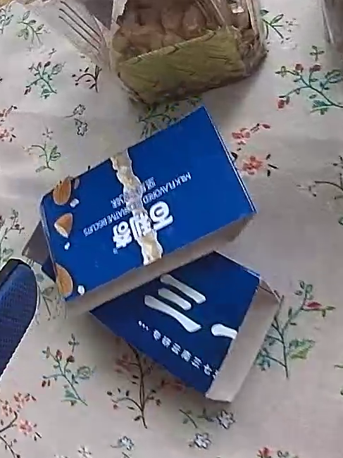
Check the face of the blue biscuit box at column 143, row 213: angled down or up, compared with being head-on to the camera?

Up

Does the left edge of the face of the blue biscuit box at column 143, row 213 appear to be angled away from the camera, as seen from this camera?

Yes

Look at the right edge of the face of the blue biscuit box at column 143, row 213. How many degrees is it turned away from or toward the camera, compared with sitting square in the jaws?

Toward by 20°

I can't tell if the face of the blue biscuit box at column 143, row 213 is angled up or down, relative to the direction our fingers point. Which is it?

Up

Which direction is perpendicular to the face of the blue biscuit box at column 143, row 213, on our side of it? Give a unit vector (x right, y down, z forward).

[-0.43, -0.25, -0.87]

